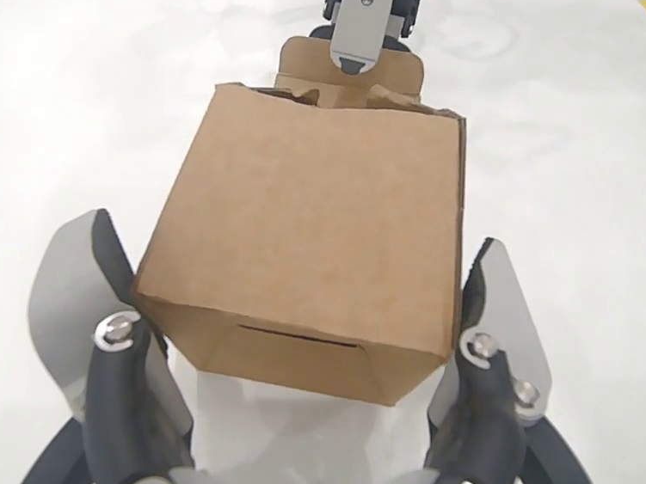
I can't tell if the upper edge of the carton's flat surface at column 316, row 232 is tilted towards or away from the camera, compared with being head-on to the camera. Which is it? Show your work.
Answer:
Normal (right, down, forward): [0.02, -0.57, -0.82]
Result: Away
